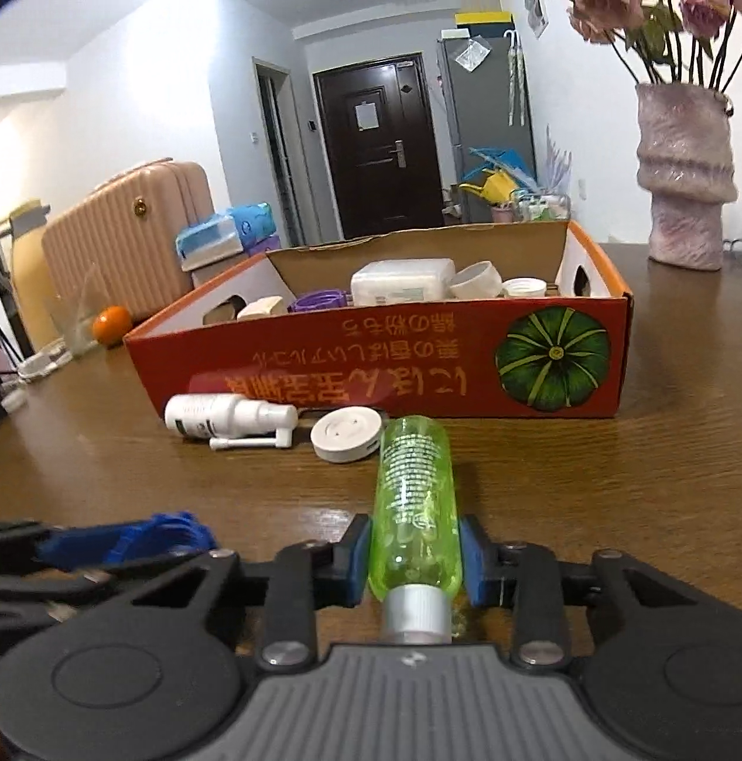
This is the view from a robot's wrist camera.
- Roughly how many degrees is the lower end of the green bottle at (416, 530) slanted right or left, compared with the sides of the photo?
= 2° right.
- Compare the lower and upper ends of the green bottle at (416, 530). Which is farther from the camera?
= The upper end.
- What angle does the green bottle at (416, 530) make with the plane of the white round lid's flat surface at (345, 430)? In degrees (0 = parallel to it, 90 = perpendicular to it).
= 4°.
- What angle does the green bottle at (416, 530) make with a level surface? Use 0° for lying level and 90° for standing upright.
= 0°.
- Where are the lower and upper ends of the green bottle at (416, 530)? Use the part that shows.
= (419, 643) and (413, 416)
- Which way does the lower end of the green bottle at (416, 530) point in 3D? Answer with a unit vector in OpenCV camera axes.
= (-0.07, 0.49, -0.87)
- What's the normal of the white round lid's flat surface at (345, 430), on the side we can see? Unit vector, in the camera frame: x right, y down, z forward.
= (-0.22, -0.83, -0.52)
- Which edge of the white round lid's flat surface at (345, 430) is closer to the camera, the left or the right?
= The right edge.
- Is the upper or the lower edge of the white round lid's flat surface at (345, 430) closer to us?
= The lower edge.
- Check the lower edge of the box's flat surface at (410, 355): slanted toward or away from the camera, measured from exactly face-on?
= Away from the camera.
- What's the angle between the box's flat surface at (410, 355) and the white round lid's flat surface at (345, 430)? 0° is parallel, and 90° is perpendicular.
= 88°.
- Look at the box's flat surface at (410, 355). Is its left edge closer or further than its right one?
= Further.
